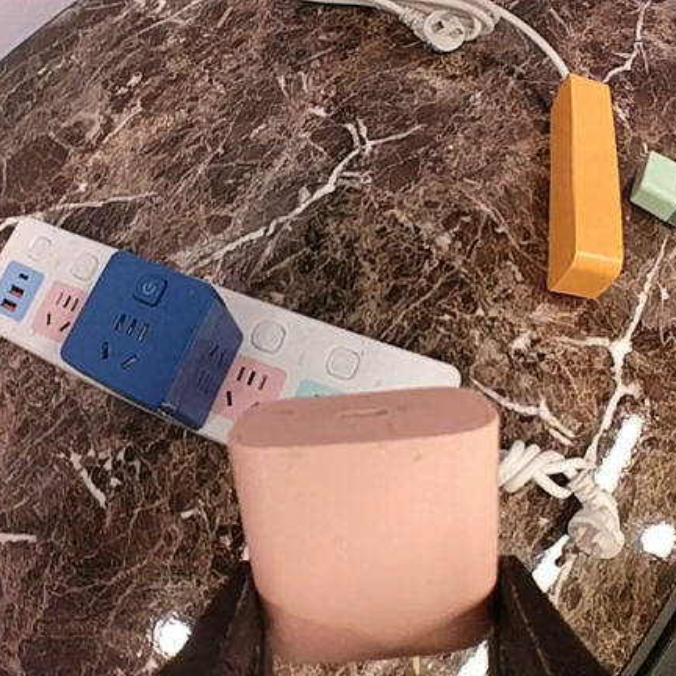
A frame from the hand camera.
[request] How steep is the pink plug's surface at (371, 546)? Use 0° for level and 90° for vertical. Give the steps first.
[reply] Normal (right, down, forward): (-0.03, 0.15, -0.99)
Up: (-0.03, -0.32, -0.95)
Result: 27 degrees
